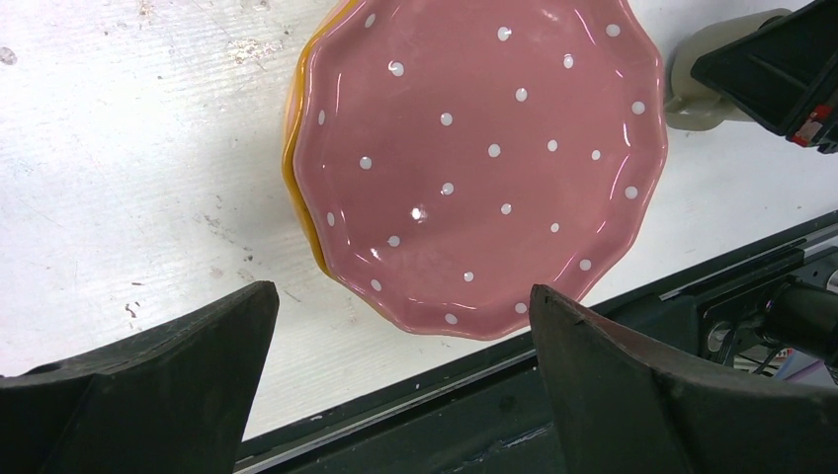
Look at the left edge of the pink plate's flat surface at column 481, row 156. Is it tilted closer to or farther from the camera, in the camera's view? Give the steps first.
Normal (right, down, forward): [0.27, 0.28, -0.92]
Result: Closer.
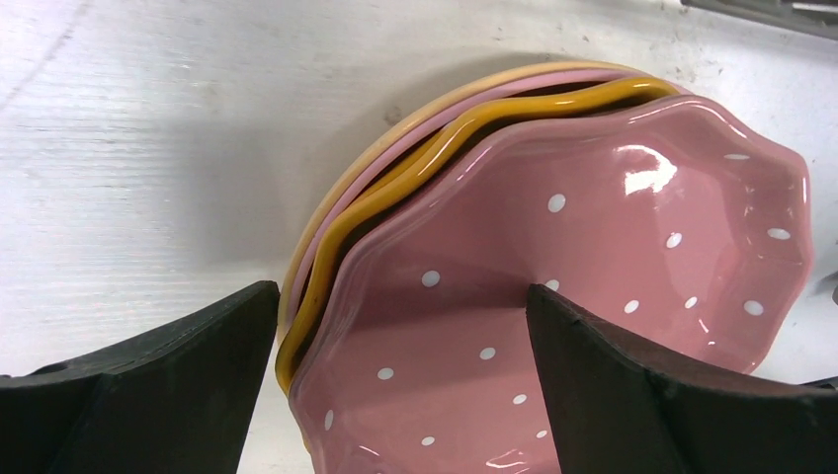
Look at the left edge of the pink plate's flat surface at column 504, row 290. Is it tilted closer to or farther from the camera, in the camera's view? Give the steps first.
Normal (right, down, forward): [0.26, 0.46, -0.85]
Result: Closer.
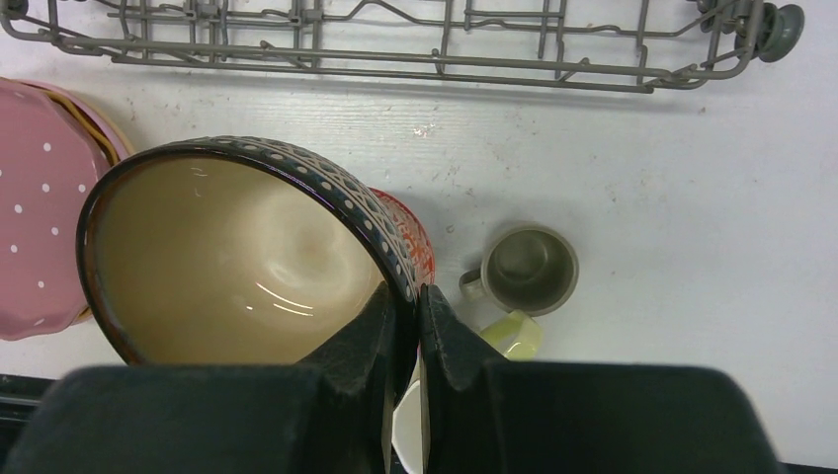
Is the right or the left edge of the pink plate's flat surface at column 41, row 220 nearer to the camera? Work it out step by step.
Normal (right, down, forward): [-0.15, 0.15, -0.98]
Result: Right.
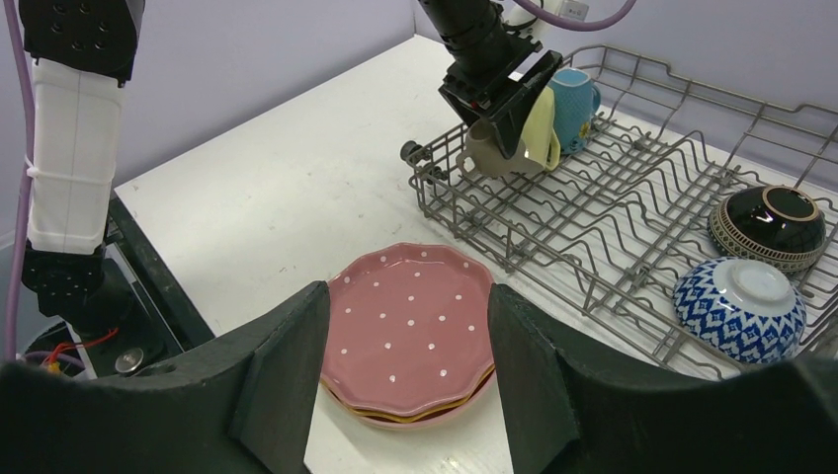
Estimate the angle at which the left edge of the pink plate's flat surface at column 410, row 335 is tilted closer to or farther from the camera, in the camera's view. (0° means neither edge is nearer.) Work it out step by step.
Normal (right, down, forward): [-0.14, -0.71, -0.70]
Result: Farther by 10 deg.
